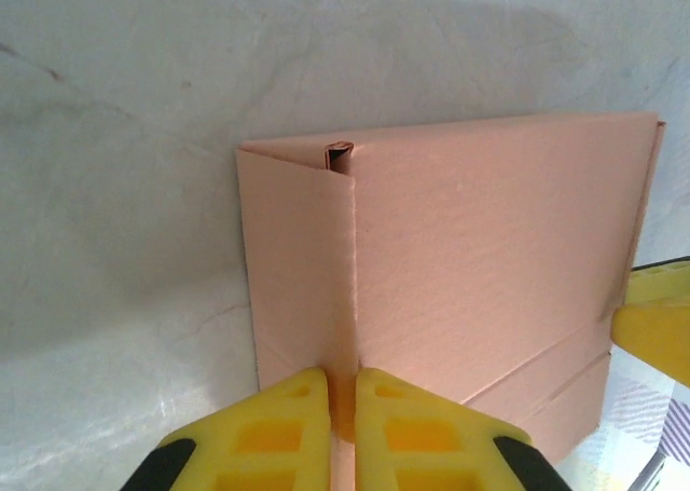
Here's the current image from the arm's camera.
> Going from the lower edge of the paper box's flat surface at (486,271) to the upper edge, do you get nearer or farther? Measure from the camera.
Nearer
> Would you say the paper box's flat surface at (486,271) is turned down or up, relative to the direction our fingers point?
Up
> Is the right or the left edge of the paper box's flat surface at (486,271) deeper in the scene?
The right edge
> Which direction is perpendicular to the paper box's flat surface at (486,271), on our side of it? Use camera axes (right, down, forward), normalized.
[0.60, 0.25, -0.76]
